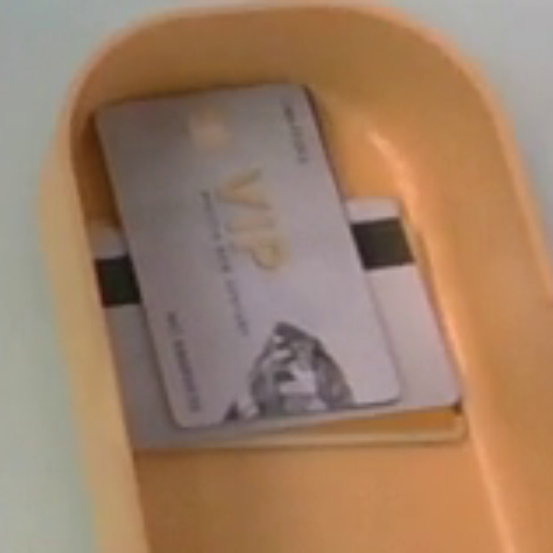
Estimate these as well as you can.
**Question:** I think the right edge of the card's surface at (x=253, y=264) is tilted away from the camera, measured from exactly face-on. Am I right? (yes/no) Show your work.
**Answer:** Normal (right, down, forward): (0.31, -0.35, -0.88)
Result: Yes

